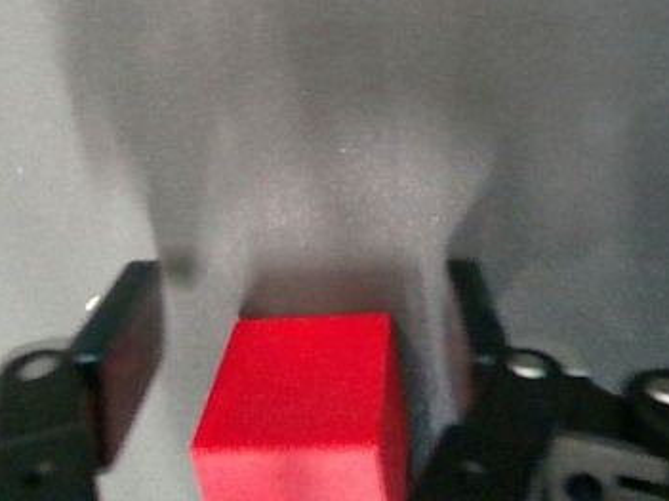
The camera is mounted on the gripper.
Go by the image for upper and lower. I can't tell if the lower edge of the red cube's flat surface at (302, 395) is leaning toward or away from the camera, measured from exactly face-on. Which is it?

Toward

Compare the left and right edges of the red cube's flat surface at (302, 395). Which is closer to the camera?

Right

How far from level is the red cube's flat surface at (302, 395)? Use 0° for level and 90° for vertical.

86 degrees

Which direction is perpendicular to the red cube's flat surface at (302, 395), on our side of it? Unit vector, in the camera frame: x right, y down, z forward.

x=-0.09, y=-0.87, z=-0.48

